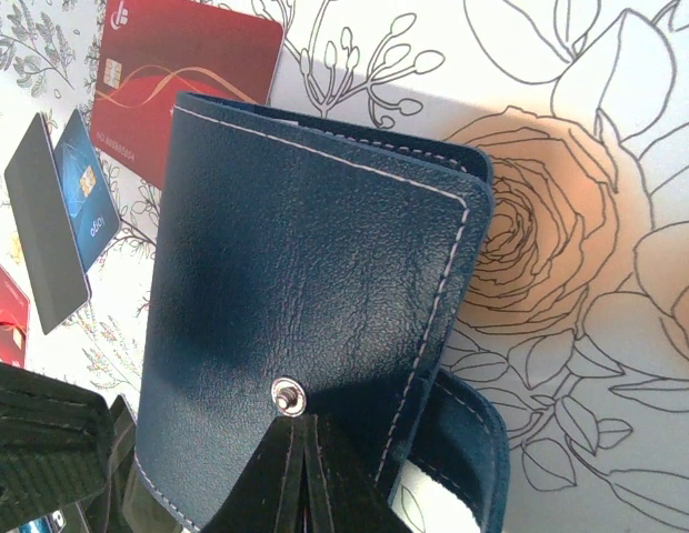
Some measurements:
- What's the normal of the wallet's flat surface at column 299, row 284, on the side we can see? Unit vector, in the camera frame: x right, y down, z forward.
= [-0.52, 0.15, -0.84]
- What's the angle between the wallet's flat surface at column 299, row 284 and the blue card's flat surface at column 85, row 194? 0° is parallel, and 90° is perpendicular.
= 5°
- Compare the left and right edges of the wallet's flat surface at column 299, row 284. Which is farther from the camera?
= left
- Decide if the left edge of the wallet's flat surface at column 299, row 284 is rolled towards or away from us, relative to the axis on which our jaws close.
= away
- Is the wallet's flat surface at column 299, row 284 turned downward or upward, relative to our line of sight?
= down
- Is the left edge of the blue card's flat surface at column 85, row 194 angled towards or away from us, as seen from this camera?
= away
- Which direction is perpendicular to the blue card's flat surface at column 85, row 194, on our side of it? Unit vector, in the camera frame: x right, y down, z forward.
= [-0.58, 0.09, -0.81]
